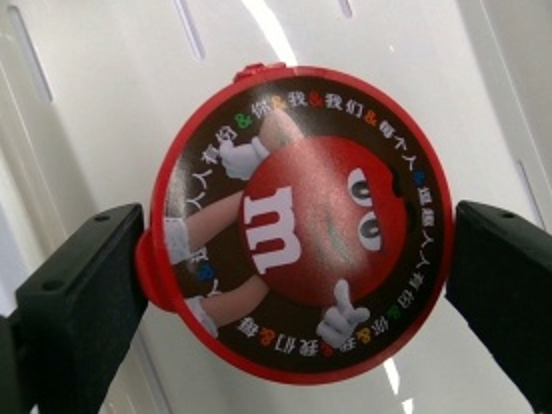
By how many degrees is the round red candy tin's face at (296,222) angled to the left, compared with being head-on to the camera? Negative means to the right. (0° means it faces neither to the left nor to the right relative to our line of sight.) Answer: -12
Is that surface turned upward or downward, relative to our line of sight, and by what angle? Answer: upward by 1°
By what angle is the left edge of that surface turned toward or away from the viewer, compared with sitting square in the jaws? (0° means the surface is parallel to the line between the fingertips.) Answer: toward the viewer by 7°
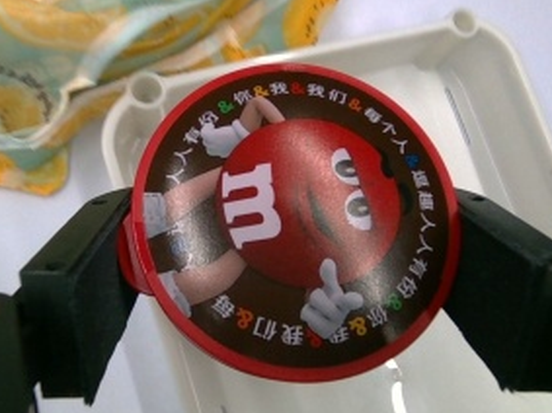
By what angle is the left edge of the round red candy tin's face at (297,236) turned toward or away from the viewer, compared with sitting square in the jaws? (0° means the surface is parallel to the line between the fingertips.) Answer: toward the viewer by 4°
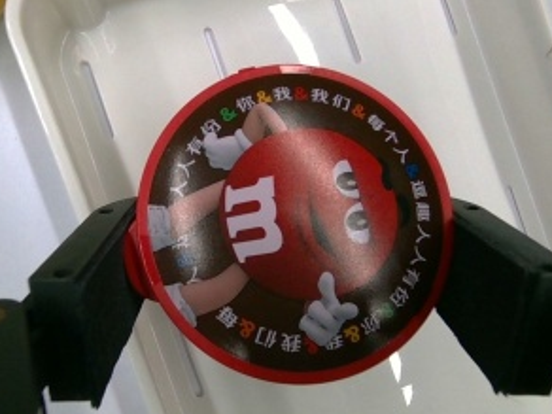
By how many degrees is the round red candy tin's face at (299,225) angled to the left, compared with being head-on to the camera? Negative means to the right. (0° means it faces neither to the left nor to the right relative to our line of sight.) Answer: -11
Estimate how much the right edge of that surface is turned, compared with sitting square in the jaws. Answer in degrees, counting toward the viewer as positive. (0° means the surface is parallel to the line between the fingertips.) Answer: -4
